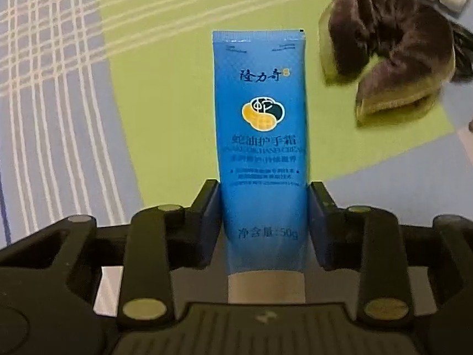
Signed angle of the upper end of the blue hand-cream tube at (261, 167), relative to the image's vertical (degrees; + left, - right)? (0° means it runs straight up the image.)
2
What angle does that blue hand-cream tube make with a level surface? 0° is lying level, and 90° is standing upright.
24 degrees
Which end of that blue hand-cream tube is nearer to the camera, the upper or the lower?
upper
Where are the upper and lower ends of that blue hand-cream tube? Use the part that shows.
(257, 30) and (266, 303)
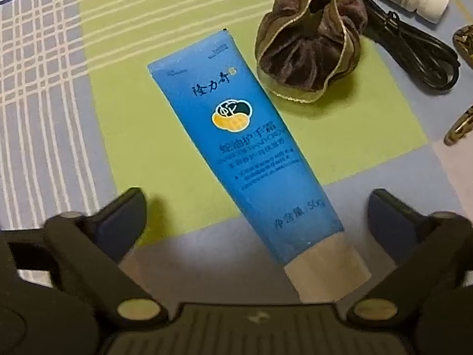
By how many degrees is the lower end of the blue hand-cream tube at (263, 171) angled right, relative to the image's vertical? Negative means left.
31
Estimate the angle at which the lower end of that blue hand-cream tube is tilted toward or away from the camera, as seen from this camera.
toward by 29 degrees
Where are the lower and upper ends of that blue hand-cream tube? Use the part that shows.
(342, 297) and (186, 42)
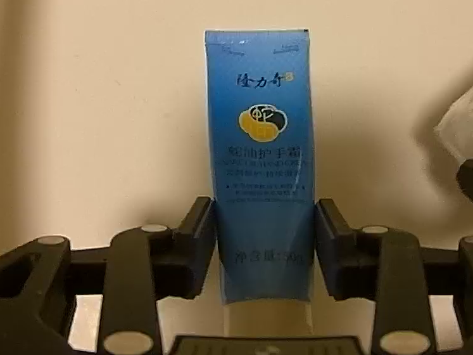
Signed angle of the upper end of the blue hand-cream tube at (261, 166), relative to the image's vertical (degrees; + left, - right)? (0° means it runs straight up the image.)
2
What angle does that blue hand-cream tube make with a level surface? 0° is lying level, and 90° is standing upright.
10 degrees
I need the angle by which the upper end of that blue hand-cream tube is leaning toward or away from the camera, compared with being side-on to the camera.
toward by 1 degree
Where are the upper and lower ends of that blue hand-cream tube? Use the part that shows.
(256, 28) and (266, 302)
